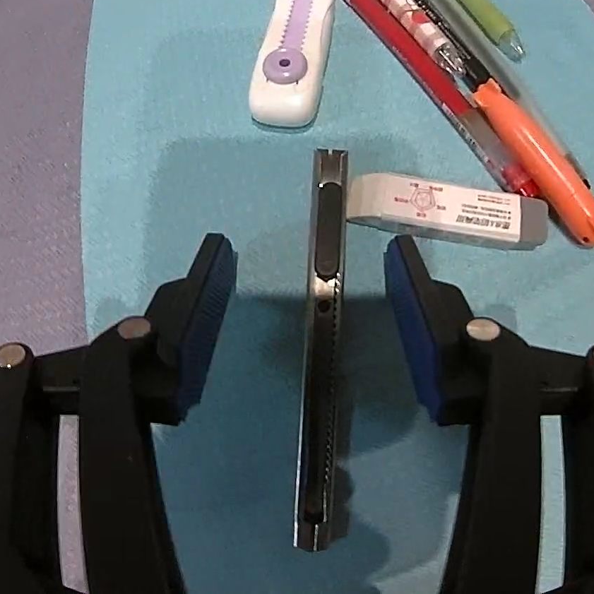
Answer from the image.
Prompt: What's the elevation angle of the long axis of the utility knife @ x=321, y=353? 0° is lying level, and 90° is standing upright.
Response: 2°.

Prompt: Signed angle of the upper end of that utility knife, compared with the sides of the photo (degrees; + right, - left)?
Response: 3

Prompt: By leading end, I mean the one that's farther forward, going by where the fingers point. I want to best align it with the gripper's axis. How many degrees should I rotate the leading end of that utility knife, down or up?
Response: Turn it down by 45°.

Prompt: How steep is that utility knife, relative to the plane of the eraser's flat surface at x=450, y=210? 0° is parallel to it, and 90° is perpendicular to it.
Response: 0°.

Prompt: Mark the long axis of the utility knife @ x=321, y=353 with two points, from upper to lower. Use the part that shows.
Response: x=330, y=149 and x=309, y=551

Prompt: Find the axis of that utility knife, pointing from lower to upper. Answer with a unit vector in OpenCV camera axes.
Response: x=0.07, y=-0.99, z=0.14

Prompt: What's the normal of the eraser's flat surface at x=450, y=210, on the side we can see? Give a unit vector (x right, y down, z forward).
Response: x=-0.10, y=-0.15, z=-0.98

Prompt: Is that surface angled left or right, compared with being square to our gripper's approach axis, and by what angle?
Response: Left by 6°.

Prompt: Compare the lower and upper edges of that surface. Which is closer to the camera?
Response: Lower.

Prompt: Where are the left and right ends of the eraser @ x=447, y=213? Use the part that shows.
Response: x=346, y=192 and x=547, y=232

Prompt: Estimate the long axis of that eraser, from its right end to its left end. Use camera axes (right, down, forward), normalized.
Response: x=-0.96, y=-0.26, z=0.14

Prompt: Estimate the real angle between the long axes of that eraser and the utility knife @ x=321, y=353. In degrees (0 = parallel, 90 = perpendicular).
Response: 78°.

